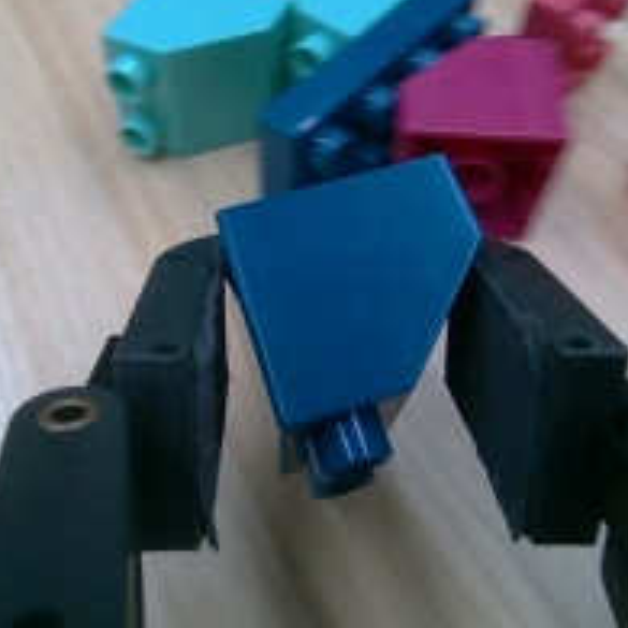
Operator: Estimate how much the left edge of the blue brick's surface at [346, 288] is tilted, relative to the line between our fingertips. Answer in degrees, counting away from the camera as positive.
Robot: -1
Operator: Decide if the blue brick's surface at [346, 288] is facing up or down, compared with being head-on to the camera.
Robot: Up
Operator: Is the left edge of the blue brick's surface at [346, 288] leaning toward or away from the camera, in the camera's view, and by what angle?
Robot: 6 degrees toward
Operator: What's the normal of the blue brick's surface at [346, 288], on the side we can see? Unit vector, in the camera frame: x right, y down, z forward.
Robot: x=0.06, y=-0.28, z=-0.96
